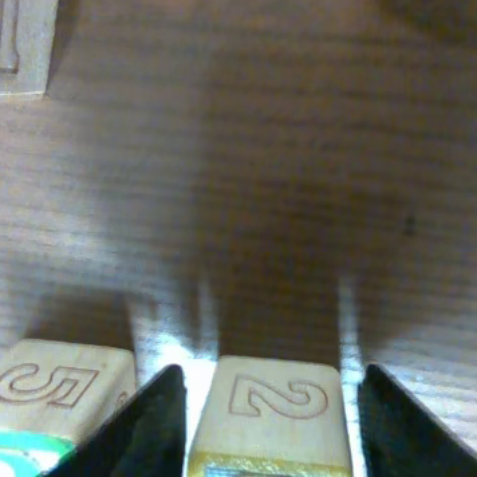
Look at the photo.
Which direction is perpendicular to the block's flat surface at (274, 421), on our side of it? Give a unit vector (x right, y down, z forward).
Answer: (0.04, -0.93, -0.36)
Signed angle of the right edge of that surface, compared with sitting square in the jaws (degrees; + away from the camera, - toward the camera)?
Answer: 3
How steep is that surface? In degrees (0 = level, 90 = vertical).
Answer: 86 degrees
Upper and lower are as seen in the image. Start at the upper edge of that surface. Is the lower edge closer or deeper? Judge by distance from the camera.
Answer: closer
